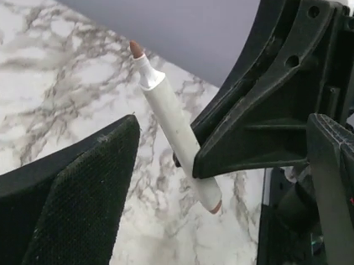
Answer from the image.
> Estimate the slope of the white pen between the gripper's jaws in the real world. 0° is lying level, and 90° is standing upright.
47 deg
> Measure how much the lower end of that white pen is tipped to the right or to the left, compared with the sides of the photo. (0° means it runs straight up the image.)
right by 25 deg
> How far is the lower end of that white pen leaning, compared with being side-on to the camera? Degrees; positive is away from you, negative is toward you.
37
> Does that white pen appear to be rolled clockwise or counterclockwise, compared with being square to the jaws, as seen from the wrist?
CCW
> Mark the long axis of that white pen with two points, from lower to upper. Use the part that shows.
(215, 213) and (133, 40)
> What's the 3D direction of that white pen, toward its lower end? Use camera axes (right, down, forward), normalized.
x=0.35, y=0.73, z=0.58
